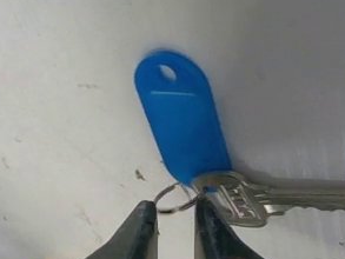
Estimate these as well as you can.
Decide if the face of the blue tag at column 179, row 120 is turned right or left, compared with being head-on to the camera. Left
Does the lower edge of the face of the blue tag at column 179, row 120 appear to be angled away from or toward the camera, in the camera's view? Away
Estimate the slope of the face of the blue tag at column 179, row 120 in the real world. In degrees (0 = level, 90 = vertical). 2°
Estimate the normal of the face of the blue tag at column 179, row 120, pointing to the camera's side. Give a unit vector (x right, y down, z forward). (-0.47, 0.61, -0.64)
